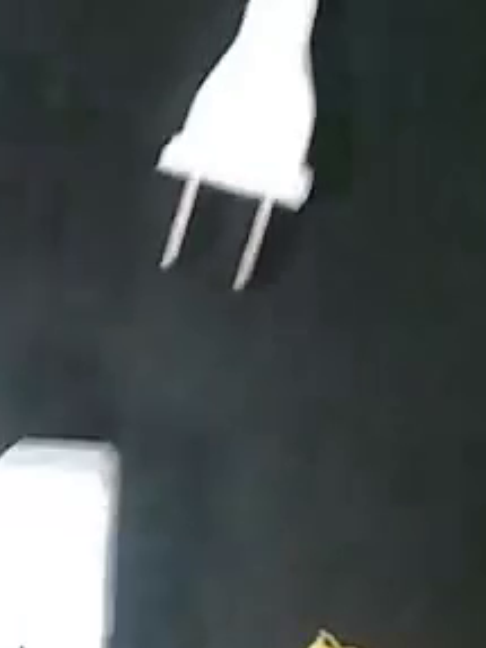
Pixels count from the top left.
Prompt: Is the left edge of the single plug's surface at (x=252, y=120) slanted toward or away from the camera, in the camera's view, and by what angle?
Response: 2° away

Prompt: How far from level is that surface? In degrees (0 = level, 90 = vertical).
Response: 3°

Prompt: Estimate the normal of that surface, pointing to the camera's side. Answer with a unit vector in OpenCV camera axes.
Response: (-0.05, 0.08, -1.00)

